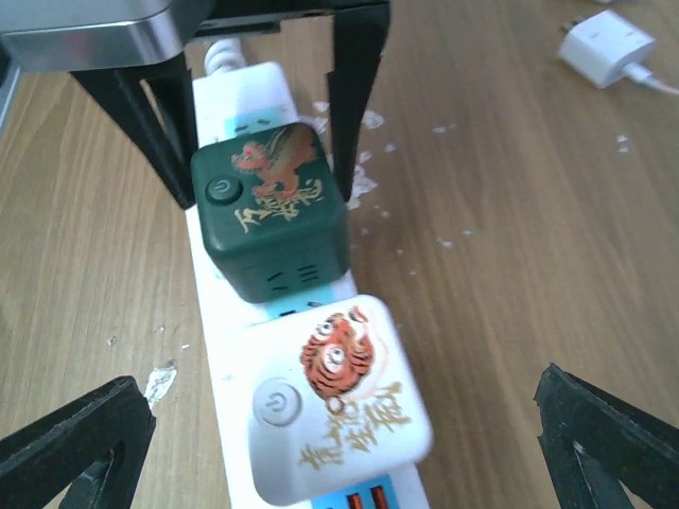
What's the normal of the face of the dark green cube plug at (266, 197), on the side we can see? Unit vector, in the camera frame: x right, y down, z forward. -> (-0.06, -0.45, -0.89)
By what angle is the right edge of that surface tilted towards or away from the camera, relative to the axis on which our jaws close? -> 3 degrees towards
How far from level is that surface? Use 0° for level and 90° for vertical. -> 1 degree
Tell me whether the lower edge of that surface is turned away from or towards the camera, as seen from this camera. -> towards
